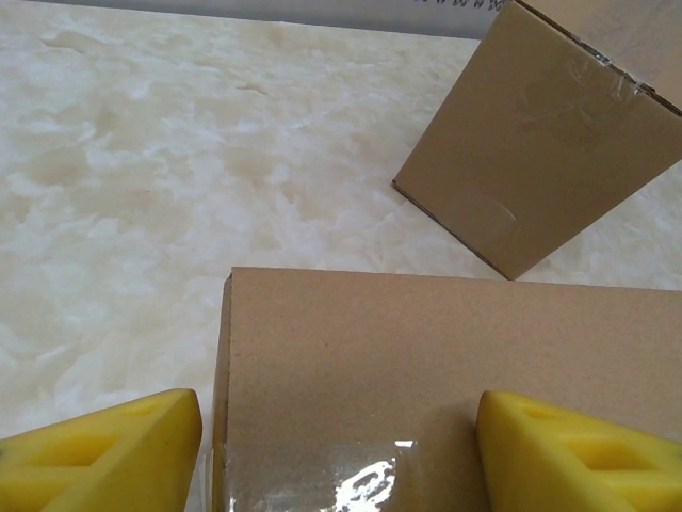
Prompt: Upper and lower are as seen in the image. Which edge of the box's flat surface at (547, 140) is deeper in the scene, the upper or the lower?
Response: Lower

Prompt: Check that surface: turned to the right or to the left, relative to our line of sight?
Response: Left

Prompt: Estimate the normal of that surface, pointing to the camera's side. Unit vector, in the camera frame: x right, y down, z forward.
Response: [-0.59, 0.56, -0.58]

